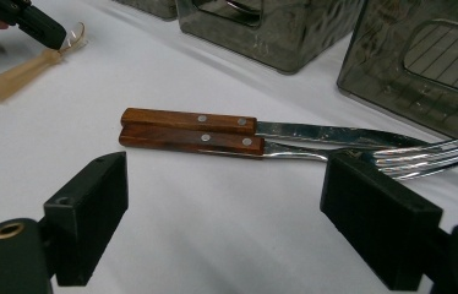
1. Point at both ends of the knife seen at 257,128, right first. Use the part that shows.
426,144 and 121,115
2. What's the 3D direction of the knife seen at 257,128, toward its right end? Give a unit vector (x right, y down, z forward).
[0.99, 0.11, -0.05]
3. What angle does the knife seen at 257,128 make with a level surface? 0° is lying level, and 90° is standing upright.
4°
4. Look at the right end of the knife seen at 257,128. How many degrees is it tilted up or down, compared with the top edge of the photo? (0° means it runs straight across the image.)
5° down
